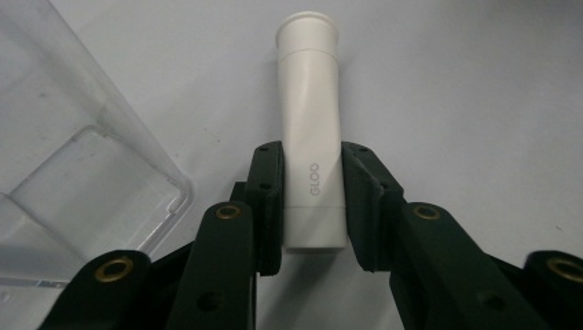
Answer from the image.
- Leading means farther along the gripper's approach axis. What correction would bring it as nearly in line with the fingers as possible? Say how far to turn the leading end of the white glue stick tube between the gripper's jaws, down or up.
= turn it 52° down
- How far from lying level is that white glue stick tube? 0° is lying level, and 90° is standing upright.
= 5°
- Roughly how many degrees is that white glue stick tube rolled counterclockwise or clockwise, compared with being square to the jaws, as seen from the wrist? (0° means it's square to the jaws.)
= 1° counterclockwise
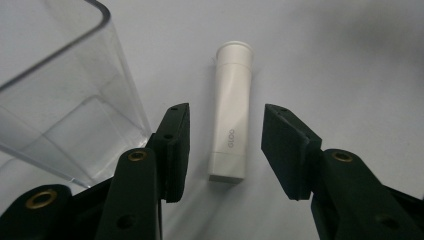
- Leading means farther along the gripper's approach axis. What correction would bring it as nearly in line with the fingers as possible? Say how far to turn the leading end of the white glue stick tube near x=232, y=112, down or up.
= turn it 47° down
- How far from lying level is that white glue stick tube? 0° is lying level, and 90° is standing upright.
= 3°
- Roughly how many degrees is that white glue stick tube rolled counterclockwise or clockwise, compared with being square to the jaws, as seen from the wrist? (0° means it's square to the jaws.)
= 8° clockwise
